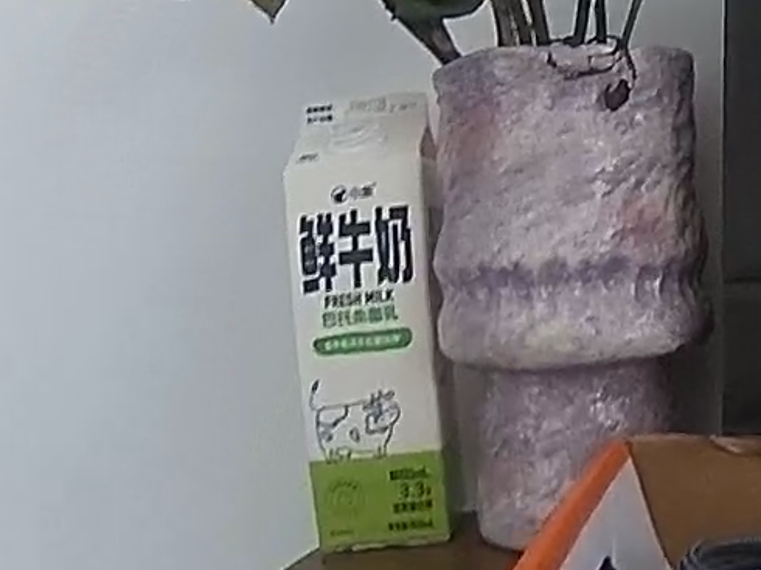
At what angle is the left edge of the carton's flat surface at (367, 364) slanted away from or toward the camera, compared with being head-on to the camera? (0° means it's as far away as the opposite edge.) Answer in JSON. {"direction": "away", "degrees": 12}
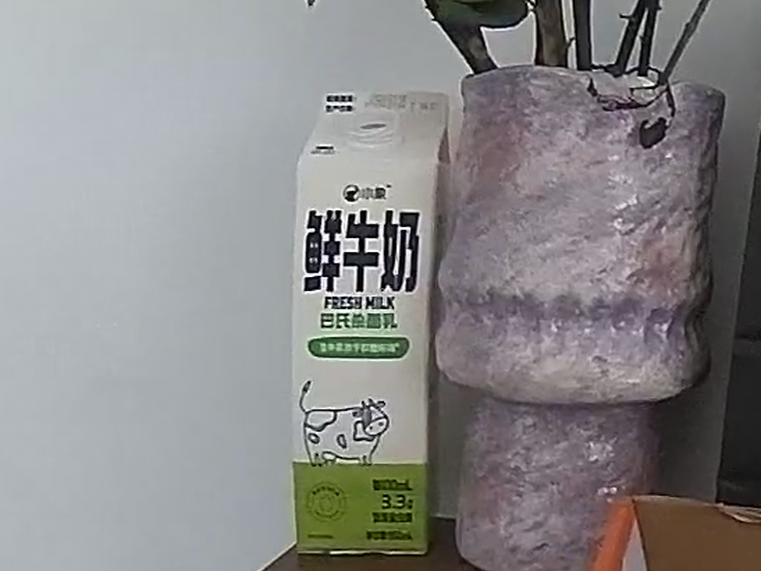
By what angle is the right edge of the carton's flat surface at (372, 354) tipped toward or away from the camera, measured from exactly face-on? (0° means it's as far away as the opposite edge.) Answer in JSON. {"direction": "toward", "degrees": 9}
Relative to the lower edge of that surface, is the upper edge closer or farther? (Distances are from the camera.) closer
